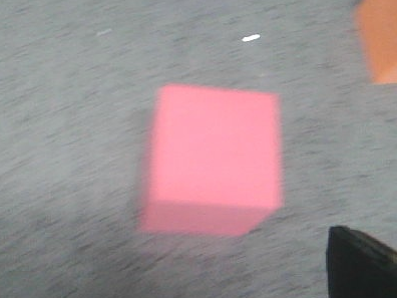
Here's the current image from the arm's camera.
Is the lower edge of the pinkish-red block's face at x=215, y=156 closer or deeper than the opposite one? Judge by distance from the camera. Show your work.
Normal (right, down, forward): [0.20, -0.38, -0.90]
Result: Closer.

